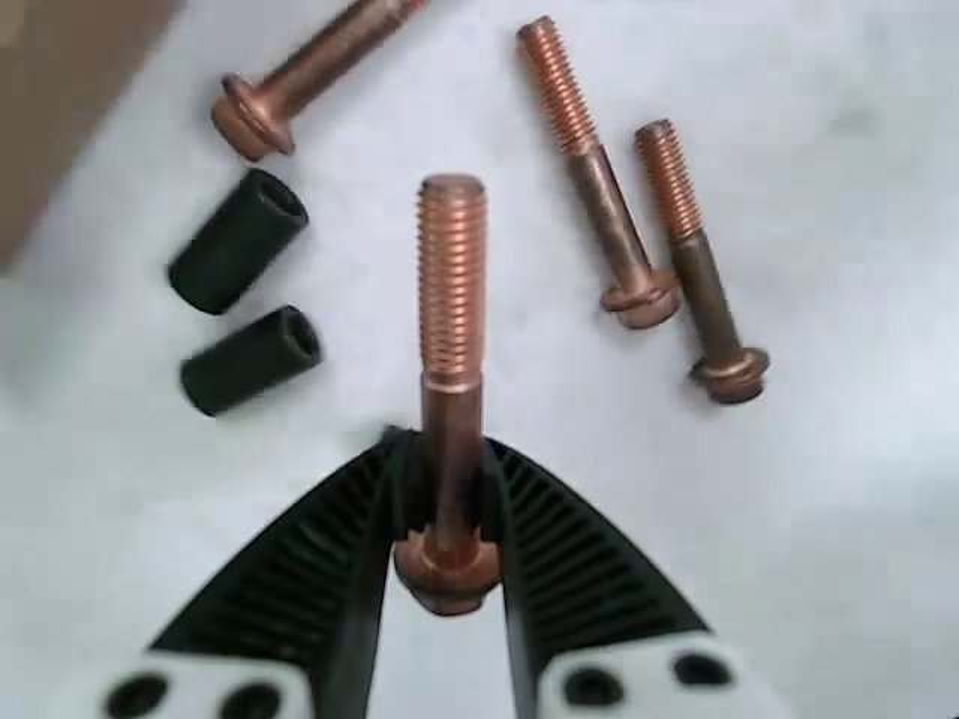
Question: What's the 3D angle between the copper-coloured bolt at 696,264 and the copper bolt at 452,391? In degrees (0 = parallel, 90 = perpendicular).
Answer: 24°

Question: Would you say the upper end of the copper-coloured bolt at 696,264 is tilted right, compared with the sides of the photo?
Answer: no

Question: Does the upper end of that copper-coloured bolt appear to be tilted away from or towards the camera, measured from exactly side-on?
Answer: towards the camera

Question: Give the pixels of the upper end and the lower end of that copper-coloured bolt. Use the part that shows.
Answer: 652,123 and 740,402

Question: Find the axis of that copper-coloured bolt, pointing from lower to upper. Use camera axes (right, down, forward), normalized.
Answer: (-0.38, -0.88, -0.29)

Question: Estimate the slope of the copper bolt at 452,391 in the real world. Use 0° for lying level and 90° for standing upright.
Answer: 1°

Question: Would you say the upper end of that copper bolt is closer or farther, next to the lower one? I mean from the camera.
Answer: closer

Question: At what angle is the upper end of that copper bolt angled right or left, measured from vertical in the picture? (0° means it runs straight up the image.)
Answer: 1° right

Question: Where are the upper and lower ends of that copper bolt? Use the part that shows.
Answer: 455,175 and 448,614

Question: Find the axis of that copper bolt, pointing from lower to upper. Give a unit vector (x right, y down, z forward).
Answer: (0.03, -0.92, -0.38)

